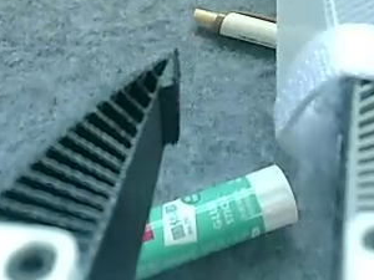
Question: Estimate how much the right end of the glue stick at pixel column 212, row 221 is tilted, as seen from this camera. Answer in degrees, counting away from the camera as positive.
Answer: 6

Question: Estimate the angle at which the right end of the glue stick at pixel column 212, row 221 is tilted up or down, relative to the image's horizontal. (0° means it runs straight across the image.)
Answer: 20 degrees up

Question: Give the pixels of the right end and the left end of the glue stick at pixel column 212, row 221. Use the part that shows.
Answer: column 292, row 193 and column 130, row 251

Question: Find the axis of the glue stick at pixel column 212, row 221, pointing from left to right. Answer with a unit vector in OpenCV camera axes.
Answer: x=0.95, y=-0.30, z=0.10

